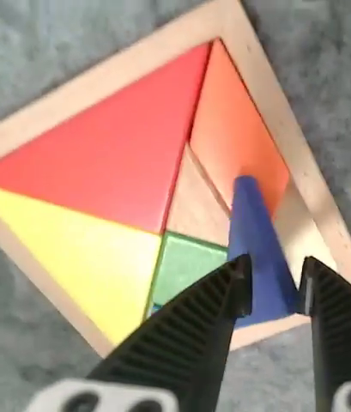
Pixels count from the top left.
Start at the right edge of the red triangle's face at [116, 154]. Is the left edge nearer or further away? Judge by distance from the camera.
Further away
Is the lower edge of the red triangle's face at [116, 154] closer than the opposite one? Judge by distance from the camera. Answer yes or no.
No
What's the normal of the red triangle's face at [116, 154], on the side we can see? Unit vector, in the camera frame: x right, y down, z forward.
[-0.25, 0.46, -0.85]
